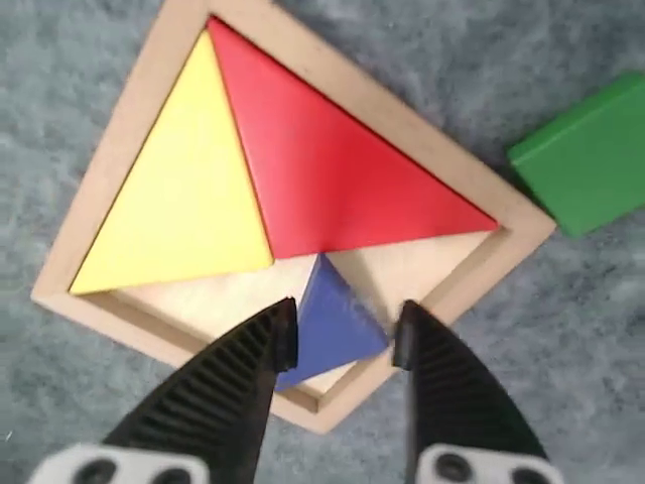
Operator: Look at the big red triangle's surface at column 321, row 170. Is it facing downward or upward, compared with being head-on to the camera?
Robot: Down.
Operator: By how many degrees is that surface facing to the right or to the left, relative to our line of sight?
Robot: Left by 2°.
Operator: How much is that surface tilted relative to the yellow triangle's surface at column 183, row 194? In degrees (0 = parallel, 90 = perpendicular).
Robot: 2°.
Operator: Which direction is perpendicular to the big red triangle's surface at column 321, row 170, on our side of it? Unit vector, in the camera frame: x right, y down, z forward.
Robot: (-0.03, 0.51, -0.86)
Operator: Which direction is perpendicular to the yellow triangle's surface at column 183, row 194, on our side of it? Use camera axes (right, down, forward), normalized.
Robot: (-0.02, 0.49, -0.87)
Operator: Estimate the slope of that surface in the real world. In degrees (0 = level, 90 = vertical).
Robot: 1°.
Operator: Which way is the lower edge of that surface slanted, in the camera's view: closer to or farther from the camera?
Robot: Farther.
